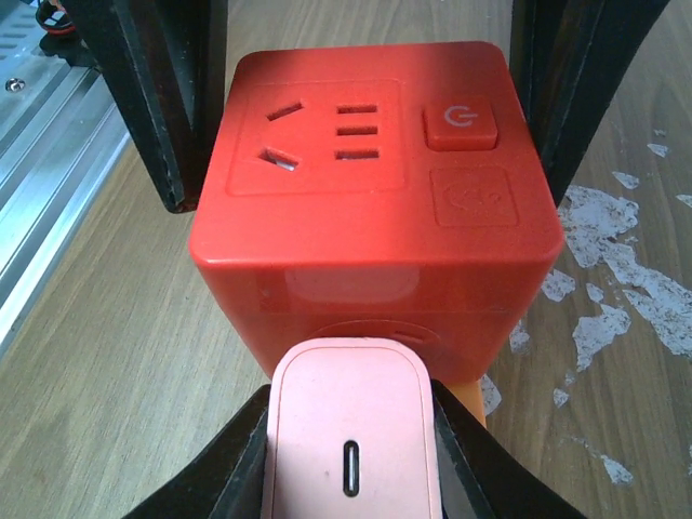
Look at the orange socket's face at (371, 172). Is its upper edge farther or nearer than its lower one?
farther

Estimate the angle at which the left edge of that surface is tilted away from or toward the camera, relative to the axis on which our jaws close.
2° away

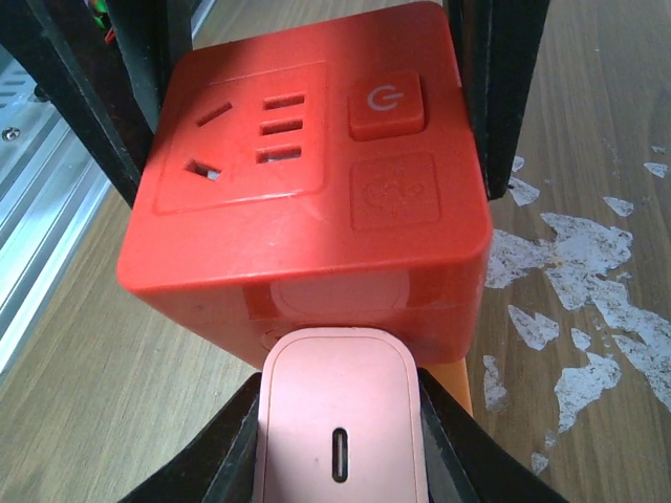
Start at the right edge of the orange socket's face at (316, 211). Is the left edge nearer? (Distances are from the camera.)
nope

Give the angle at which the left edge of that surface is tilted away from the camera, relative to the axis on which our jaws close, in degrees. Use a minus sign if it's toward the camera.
12

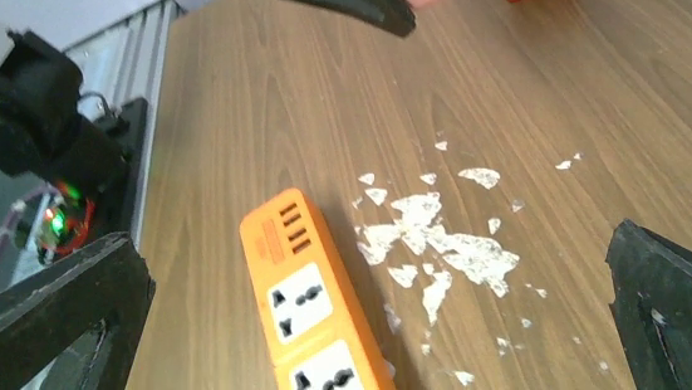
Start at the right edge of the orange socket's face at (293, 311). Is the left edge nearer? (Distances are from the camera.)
nope

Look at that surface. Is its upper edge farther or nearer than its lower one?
farther

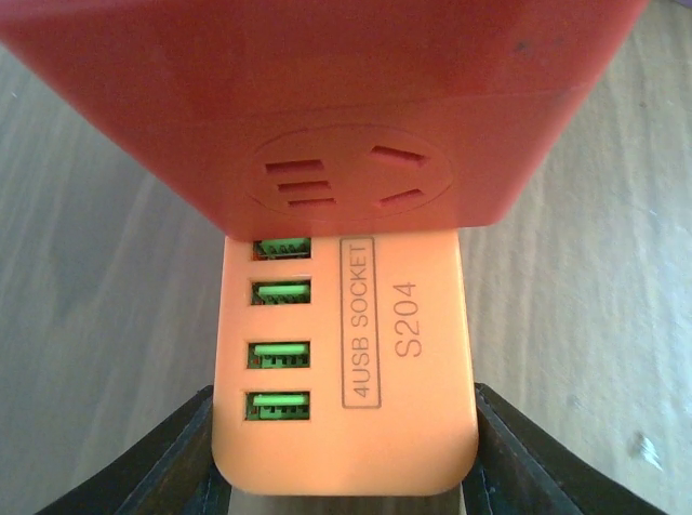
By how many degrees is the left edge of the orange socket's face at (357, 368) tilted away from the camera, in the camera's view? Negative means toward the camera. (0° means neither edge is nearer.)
4

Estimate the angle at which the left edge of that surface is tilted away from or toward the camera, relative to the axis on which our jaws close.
5° away

